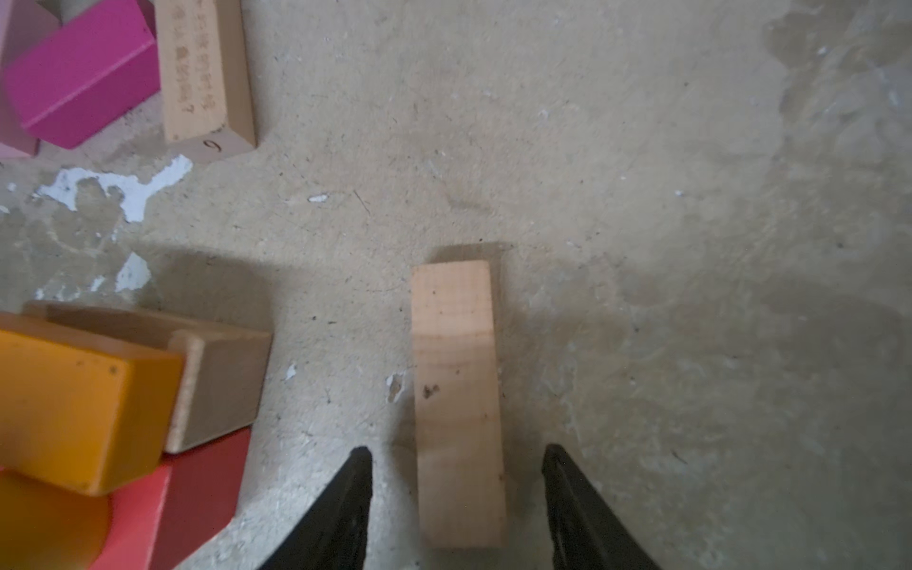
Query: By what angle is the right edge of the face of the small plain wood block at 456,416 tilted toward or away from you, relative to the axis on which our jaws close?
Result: 7 degrees toward me.
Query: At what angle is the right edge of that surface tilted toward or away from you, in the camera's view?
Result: 6 degrees toward me.
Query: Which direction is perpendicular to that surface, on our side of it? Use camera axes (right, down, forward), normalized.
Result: [-0.11, -0.11, -0.99]
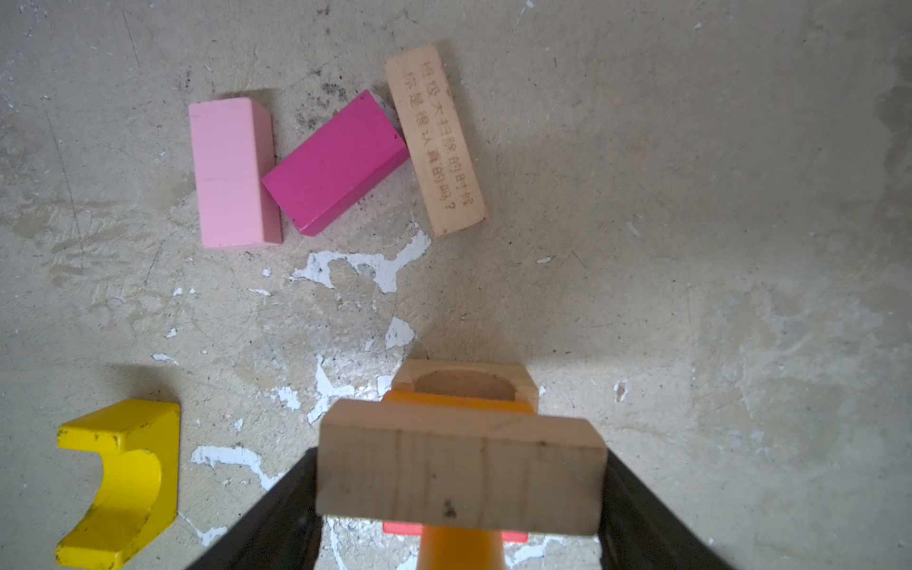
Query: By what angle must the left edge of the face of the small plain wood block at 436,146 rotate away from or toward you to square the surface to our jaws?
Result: Turn it 3 degrees toward me.
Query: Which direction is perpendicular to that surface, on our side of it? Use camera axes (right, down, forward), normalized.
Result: [-0.04, 0.06, -1.00]
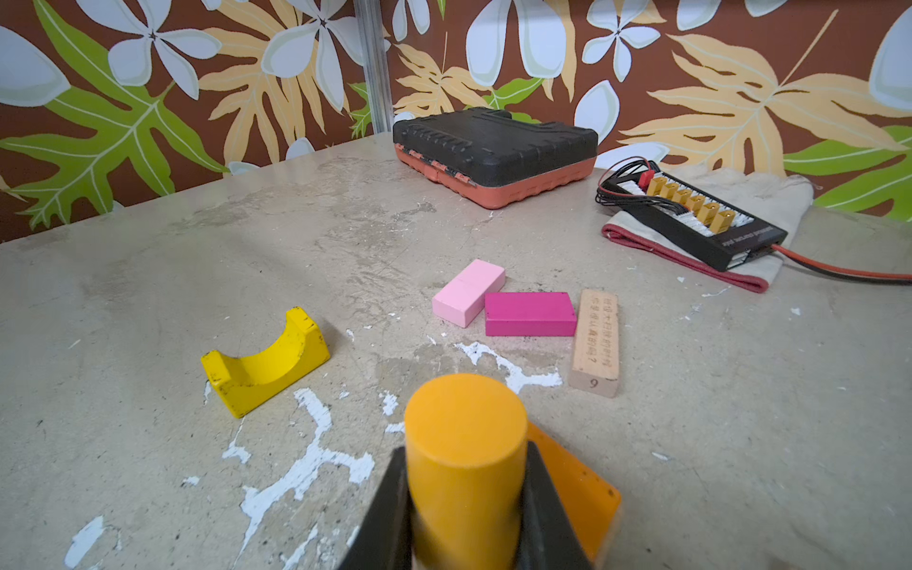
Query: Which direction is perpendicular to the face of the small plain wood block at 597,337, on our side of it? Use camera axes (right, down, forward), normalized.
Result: [-0.04, -0.80, -0.60]
